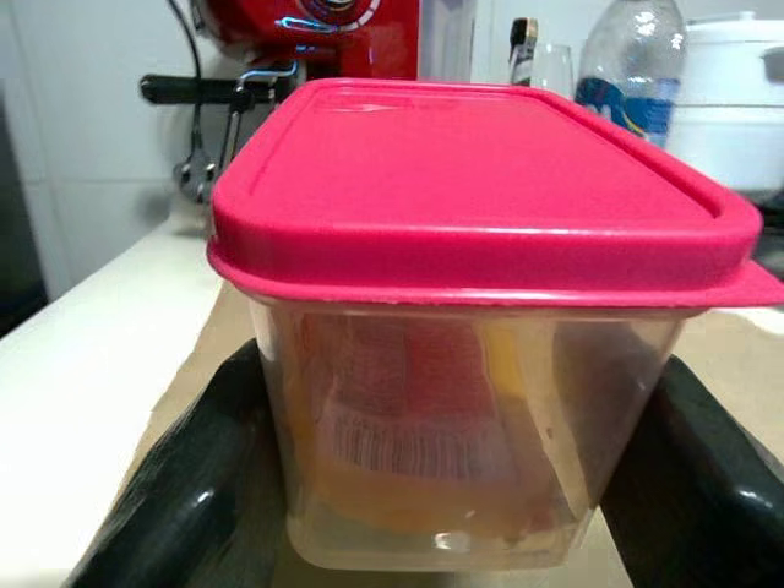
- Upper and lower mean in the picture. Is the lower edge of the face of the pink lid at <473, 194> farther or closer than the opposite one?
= Closer
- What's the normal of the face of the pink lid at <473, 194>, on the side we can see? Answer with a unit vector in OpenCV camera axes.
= x=0.03, y=-0.85, z=-0.52
